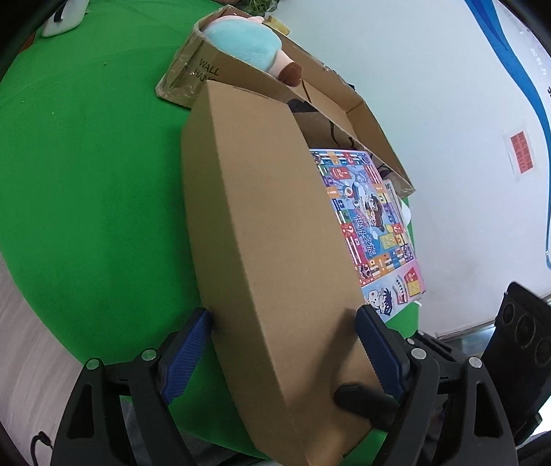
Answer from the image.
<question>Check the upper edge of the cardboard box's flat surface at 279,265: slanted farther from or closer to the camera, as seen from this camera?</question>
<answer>farther</answer>
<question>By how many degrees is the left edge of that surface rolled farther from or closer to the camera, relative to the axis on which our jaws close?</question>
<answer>closer by 31°</answer>
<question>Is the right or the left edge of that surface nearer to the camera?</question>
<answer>left</answer>
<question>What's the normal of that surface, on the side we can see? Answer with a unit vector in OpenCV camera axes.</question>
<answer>[0.49, -0.40, -0.78]</answer>
